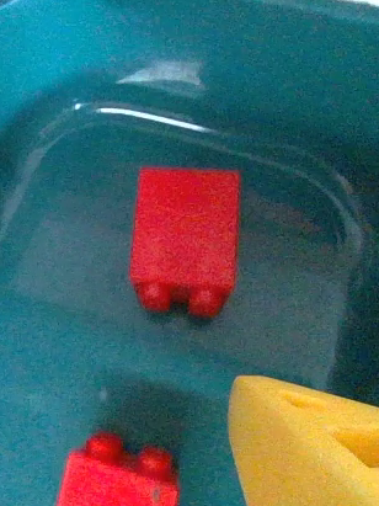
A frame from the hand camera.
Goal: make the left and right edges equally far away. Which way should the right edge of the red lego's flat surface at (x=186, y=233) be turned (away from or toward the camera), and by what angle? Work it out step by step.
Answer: Normal (right, down, forward): (0.00, -0.25, -0.97)
Result: 0 degrees.
